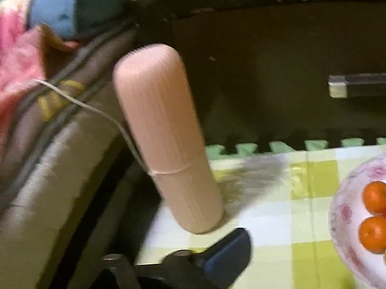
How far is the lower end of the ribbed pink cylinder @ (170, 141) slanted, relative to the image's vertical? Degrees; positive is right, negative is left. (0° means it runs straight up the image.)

20

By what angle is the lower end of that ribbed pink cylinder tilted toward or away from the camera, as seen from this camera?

34° away

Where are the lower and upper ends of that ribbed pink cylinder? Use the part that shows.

(209, 232) and (141, 48)

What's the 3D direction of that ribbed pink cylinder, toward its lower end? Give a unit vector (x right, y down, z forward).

(0.28, 0.79, 0.54)

